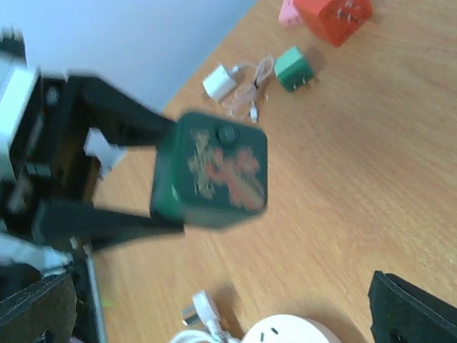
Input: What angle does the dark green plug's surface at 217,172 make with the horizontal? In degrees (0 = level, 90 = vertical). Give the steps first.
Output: Normal (right, down, forward): (0.38, -0.30, -0.88)
Up: (-0.60, -0.41, -0.69)
Result: 60°
